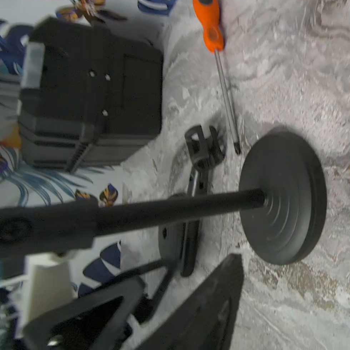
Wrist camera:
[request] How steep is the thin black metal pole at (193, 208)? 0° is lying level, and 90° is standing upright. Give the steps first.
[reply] Ends: left (95, 223); right (265, 196)
Axis, right to left (right, down, forward): (-0.91, 0.00, -0.42)
Up: (-0.95, -0.01, -0.30)
Result: 82 degrees
